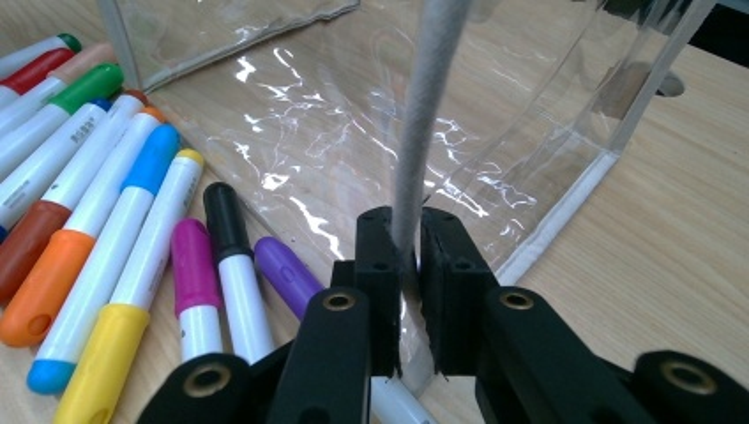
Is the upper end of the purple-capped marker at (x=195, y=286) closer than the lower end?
No.
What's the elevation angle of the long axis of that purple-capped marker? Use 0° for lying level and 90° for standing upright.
0 degrees.
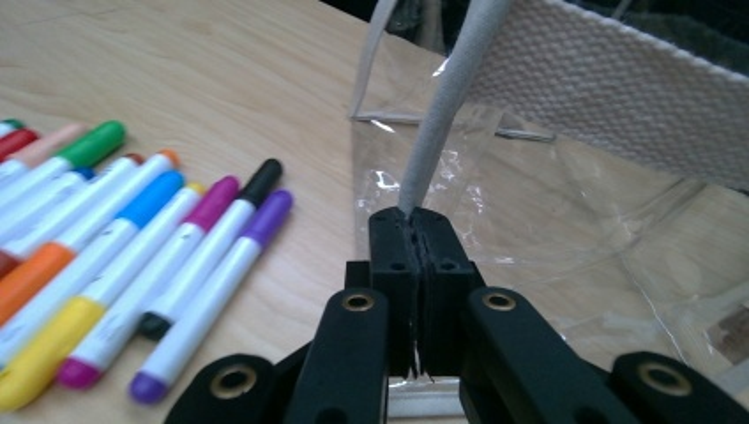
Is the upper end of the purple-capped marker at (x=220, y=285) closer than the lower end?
No.
